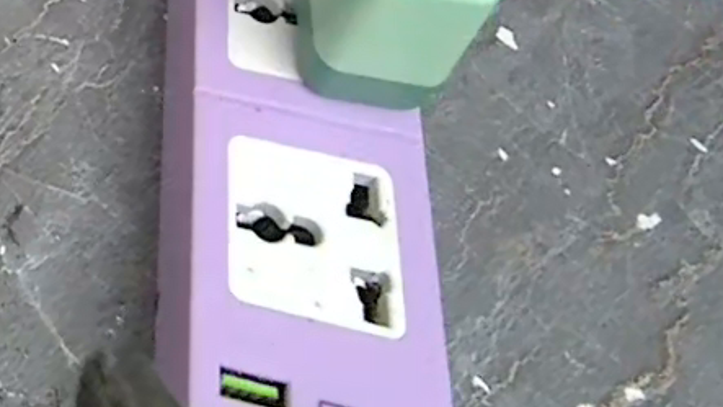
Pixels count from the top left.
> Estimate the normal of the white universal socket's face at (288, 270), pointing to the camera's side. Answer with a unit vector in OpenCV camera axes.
x=0.35, y=-0.41, z=-0.84
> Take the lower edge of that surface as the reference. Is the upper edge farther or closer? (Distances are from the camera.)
farther
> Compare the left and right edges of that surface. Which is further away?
right
